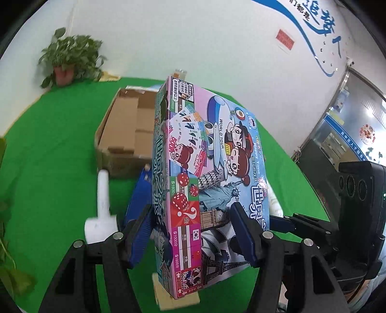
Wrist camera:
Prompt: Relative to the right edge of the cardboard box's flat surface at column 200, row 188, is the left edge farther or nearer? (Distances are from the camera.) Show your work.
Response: Normal (right, down, forward): [0.54, -0.24, -0.81]
Result: nearer

